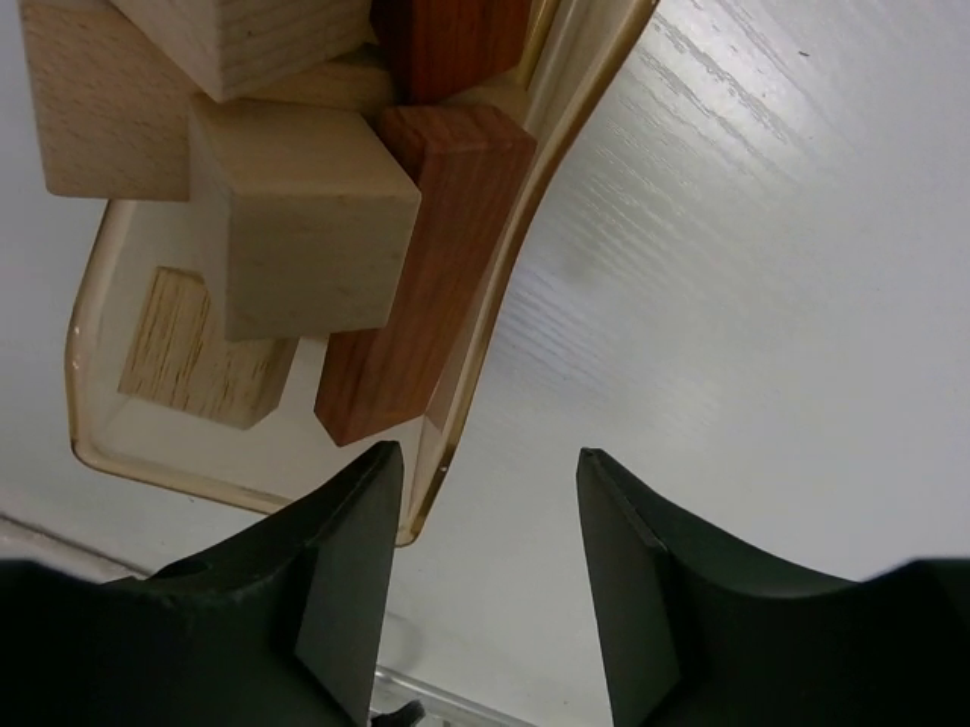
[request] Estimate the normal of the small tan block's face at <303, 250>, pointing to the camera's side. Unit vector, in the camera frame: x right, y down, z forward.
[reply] x=0.47, y=0.66, z=-0.58
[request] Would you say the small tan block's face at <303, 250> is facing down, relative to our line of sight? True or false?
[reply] true
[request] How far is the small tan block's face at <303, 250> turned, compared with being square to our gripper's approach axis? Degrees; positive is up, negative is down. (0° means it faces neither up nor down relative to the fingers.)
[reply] -1
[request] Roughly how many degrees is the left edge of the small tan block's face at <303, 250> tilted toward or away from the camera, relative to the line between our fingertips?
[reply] 28 deg toward the camera
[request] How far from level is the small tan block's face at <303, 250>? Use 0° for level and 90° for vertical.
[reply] 34 deg
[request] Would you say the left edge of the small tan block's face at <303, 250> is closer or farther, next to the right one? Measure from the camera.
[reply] closer
